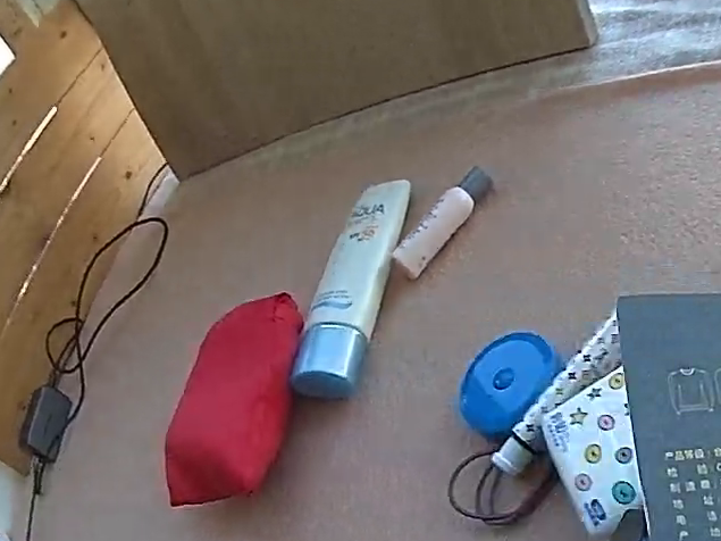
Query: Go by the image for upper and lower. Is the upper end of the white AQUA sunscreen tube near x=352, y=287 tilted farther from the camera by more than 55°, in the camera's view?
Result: No
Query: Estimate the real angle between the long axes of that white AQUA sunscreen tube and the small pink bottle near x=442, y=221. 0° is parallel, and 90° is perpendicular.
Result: 34°
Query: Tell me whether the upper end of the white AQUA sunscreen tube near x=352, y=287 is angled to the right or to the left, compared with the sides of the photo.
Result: Right
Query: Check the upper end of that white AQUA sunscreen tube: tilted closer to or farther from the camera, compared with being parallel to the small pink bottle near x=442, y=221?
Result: Farther
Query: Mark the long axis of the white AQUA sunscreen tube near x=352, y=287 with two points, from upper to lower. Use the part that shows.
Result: x=392, y=175 and x=319, y=401
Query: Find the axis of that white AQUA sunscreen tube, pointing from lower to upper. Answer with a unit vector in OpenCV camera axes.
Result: (0.27, -0.78, 0.56)
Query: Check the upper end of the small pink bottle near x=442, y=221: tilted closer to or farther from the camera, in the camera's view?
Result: Farther
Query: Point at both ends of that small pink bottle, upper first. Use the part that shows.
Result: x=486, y=173 and x=400, y=270
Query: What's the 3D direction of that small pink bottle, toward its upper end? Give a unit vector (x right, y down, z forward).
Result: (0.66, -0.74, 0.13)
